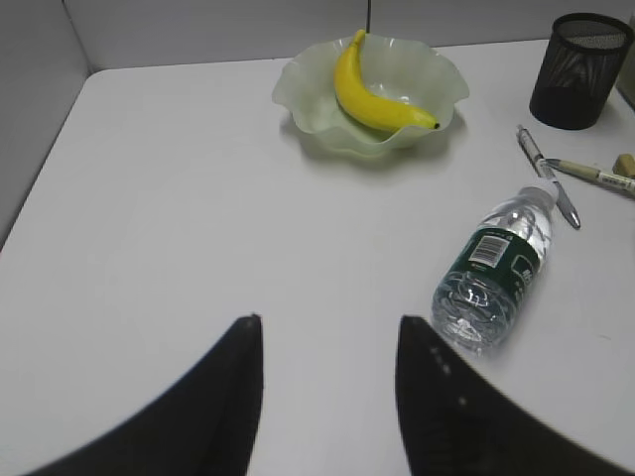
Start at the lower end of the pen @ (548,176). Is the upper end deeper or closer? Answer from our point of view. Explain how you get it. Ends: upper (516,126); lower (581,227)
Axis, lower to upper (right, down, forward): x=-0.15, y=-0.78, z=0.60
Result: Deeper
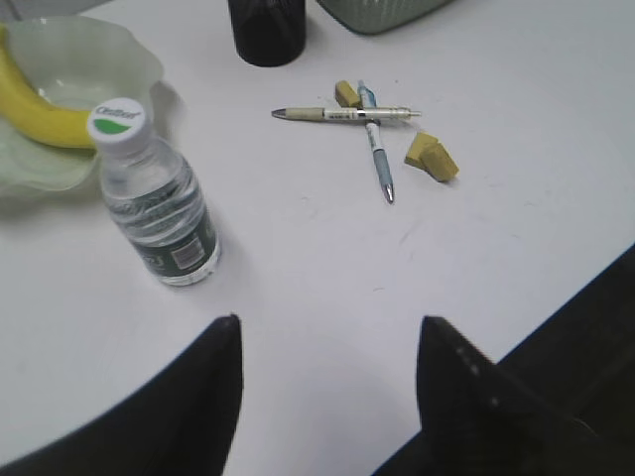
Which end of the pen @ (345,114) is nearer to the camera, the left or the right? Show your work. Ends: right (420,113); left (272,115)
Axis, left to right (right, down, forward): x=0.98, y=0.04, z=-0.19
Result: Right
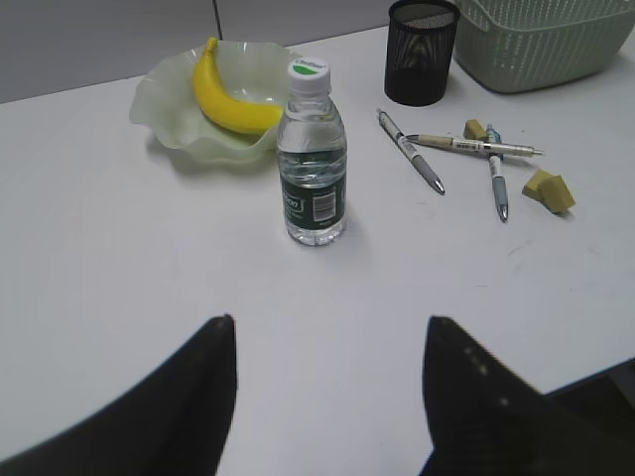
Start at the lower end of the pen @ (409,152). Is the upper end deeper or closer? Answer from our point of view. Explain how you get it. Ends: upper (376,110); lower (443,193)
Axis, lower to upper (right, down, forward): x=-0.39, y=-0.73, z=0.56
Result: Deeper
